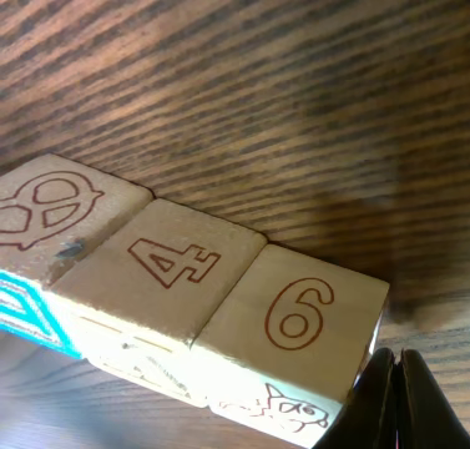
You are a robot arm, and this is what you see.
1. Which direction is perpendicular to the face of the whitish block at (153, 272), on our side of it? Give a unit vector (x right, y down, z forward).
[-0.10, -0.69, -0.72]
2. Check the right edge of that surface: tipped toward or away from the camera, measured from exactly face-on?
toward
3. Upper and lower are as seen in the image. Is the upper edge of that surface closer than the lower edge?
no
